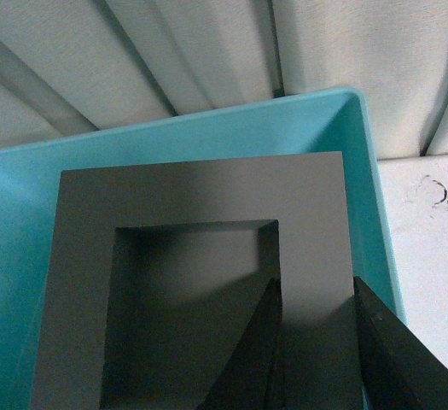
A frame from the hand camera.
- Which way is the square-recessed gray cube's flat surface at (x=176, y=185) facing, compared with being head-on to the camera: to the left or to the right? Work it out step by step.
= Normal (right, down, forward): (-0.19, -0.26, -0.95)
Result: Left.
